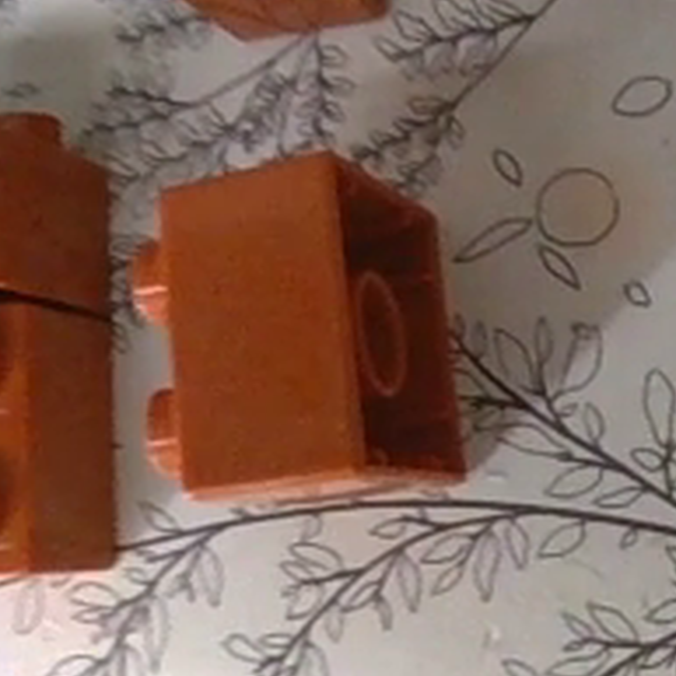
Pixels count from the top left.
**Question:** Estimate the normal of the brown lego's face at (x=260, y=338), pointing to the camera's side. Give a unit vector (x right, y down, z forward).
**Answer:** x=-0.41, y=-0.12, z=-0.91

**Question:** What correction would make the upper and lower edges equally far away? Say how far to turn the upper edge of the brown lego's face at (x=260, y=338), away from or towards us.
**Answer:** turn it 8 deg towards us

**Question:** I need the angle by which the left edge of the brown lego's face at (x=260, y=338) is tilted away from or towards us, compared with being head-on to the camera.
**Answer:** 27 deg away

